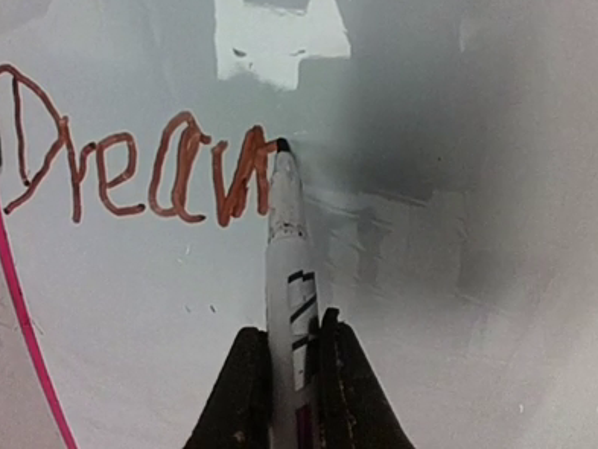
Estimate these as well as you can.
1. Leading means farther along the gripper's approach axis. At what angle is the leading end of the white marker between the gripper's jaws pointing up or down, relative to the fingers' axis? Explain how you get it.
Ends: upper 288,139; lower 294,448
Axis, lower to upper (right, down, forward): (-0.03, -0.67, 0.74)
Fingers: (-0.01, -0.66, 0.75)
Result: Up by 1°
